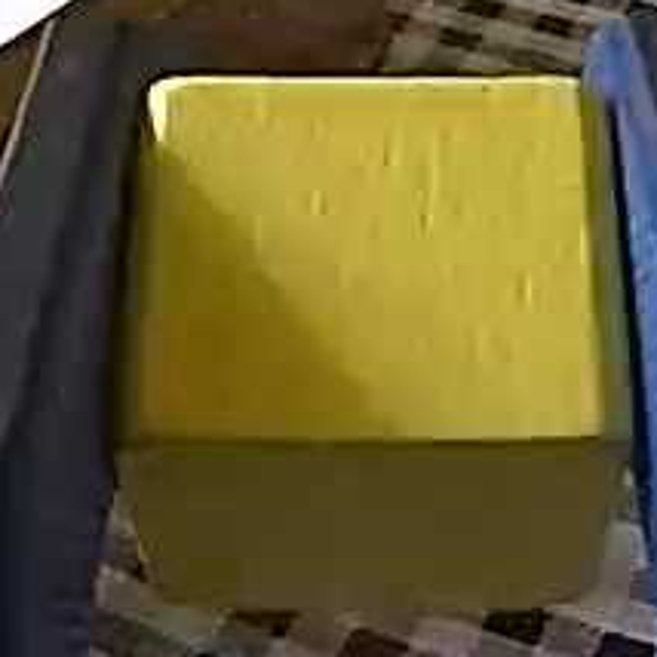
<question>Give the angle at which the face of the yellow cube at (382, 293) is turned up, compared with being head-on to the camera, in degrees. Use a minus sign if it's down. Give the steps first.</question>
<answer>Normal (right, down, forward): [-0.01, -0.35, -0.94]
Result: 22</answer>
